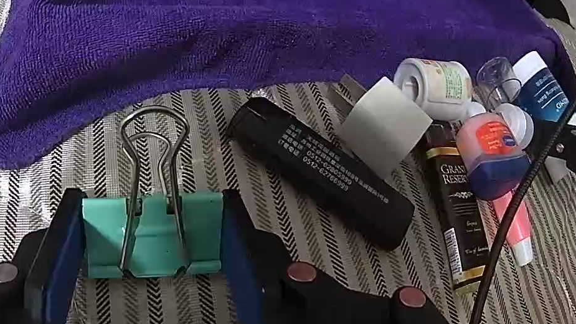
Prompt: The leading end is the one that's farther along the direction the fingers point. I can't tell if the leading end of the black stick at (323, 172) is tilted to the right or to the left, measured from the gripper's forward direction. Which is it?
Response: Left.

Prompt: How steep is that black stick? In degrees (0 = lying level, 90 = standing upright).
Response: 1°.

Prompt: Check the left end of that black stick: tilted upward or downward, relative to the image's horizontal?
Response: Up.

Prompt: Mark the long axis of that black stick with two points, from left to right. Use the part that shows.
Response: (236, 110) and (407, 234)

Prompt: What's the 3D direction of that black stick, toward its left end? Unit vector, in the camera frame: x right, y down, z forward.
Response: (-0.81, -0.58, 0.02)

